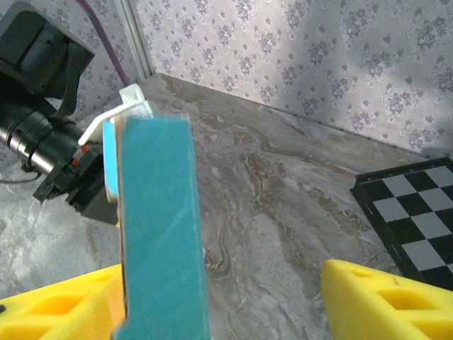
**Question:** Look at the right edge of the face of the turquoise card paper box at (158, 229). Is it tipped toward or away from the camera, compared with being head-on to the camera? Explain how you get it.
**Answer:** Normal (right, down, forward): [0.41, -0.01, -0.91]
Result: Away from the camera

